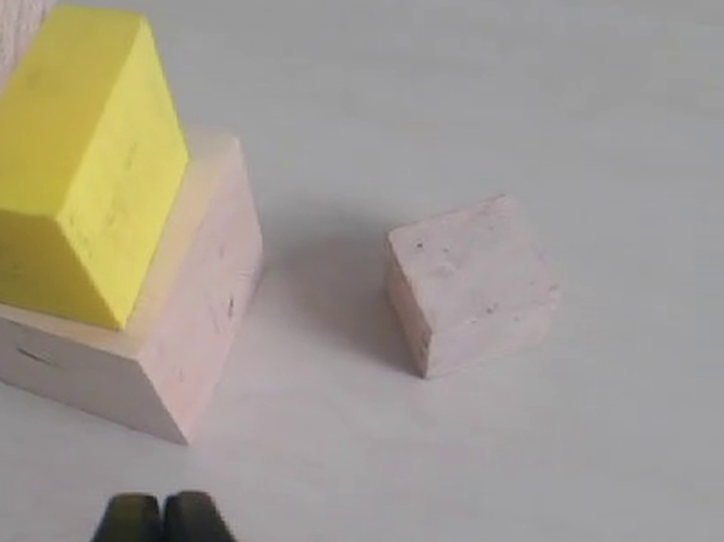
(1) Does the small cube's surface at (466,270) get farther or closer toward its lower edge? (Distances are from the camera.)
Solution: Closer.
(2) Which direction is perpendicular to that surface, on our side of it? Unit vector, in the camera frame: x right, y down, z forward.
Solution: (-0.02, -0.47, -0.88)
